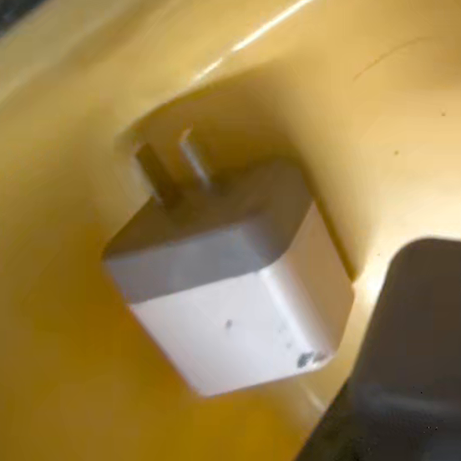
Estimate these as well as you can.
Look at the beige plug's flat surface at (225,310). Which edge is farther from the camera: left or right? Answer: Left
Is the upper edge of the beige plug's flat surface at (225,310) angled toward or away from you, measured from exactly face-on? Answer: Toward
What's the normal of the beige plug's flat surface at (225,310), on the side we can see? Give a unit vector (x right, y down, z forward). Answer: (-0.36, 0.57, -0.74)
